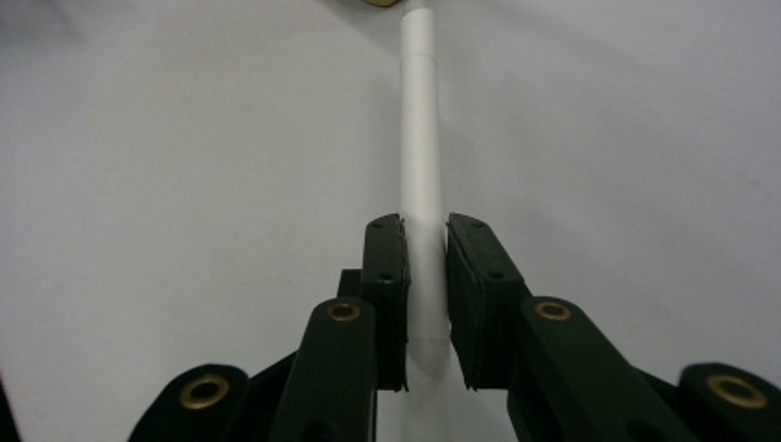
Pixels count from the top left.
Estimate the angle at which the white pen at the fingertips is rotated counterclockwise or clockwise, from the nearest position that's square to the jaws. 1 degree counterclockwise.
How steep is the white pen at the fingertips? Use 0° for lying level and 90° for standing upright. 3 degrees.
